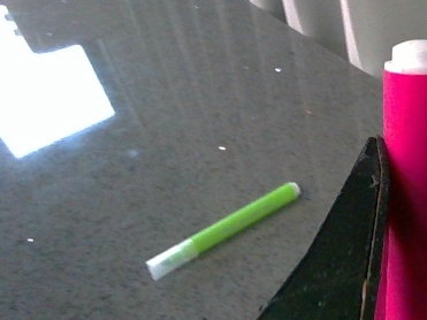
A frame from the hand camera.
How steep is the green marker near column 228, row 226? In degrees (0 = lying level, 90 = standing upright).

1 degree

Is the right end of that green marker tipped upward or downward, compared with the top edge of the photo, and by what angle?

Upward by 30 degrees

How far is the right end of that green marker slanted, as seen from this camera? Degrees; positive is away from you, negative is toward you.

1

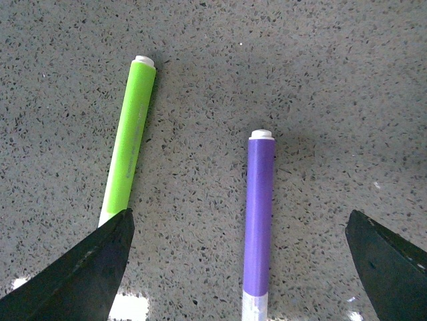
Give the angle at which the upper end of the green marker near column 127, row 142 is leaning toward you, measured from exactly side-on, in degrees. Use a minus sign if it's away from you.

-1

